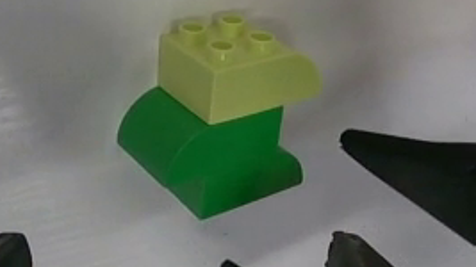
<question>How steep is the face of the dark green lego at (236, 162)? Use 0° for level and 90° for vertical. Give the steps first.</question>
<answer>Normal (right, down, forward): (0.59, 0.46, -0.66)
Up: (0.61, 0.45, -0.65)
Result: 1 degree</answer>
